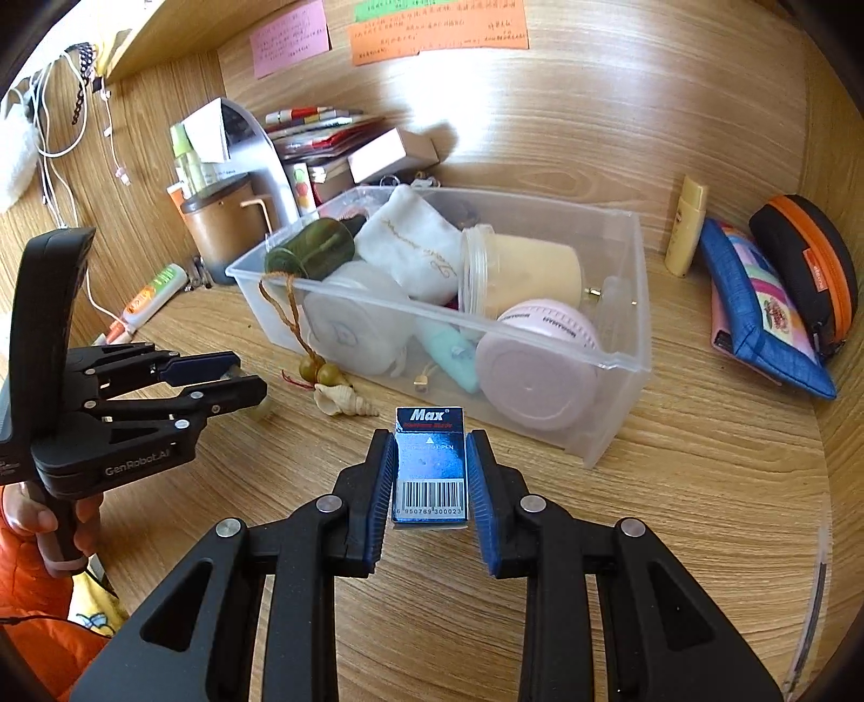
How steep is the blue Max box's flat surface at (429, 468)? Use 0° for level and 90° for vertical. 9 degrees
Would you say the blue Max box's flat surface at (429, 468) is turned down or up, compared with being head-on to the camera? up
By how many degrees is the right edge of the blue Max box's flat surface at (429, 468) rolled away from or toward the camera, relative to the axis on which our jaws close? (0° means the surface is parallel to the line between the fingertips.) 1 degree toward the camera
